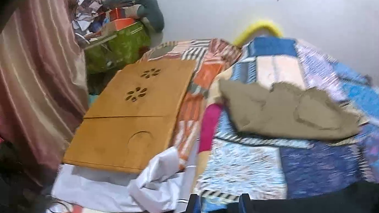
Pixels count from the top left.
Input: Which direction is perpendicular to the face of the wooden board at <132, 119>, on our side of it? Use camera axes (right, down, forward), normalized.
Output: (-0.09, -0.77, -0.64)
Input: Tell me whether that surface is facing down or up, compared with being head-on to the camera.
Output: up
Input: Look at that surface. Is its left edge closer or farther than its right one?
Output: farther
